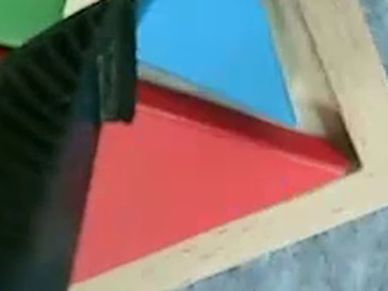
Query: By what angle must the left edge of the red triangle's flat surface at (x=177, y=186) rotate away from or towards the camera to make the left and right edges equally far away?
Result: turn it away from the camera by 7°
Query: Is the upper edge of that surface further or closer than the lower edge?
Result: closer
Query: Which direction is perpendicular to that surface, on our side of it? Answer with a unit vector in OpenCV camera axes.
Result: x=0.12, y=0.58, z=-0.80
